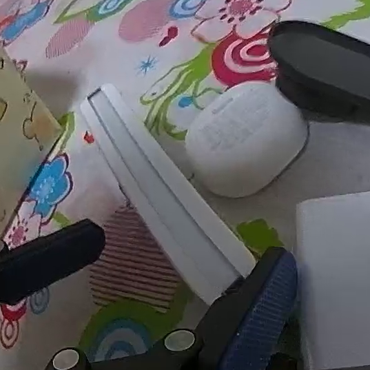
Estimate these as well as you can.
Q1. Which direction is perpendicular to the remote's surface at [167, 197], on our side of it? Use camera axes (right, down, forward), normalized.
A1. [-0.43, -0.54, -0.73]

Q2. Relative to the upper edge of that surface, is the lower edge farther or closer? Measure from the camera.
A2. Closer.

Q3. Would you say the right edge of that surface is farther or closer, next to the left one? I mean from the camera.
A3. Closer.

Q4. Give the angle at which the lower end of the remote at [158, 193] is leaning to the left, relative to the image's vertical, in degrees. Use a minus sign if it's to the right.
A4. -35

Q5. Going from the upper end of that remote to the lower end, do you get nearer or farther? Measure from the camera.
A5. Nearer.

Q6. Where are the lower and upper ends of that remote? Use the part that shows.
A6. [233, 287] and [94, 91]

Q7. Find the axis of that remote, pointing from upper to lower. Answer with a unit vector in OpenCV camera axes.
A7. [0.47, 0.55, -0.69]

